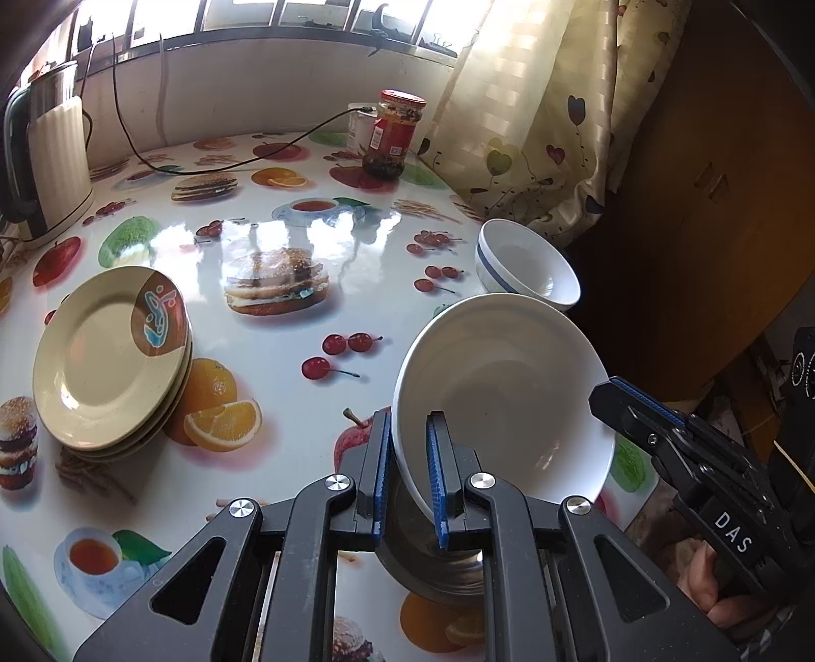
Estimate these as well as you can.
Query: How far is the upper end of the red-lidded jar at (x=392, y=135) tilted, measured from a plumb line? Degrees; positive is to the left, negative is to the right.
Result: 1
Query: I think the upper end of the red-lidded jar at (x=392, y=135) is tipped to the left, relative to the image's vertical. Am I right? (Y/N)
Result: N
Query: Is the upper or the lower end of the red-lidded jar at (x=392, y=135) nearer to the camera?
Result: Upper
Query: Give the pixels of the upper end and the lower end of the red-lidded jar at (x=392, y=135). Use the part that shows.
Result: (x=406, y=92) and (x=380, y=179)
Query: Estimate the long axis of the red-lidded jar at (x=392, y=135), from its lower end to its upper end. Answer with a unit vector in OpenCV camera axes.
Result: x=0.28, y=-0.62, z=-0.74
